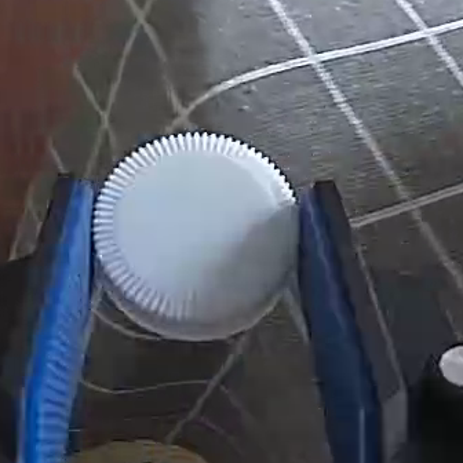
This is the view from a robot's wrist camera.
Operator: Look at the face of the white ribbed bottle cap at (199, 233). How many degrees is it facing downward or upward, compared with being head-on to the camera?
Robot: 19 deg up
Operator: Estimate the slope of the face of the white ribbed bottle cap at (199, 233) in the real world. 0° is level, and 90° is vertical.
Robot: 11 deg
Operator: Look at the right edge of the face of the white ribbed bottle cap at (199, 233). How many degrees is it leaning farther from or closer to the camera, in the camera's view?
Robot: 3 deg farther
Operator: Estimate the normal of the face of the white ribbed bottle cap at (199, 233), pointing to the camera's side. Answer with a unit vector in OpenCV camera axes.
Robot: x=0.09, y=-0.32, z=-0.94
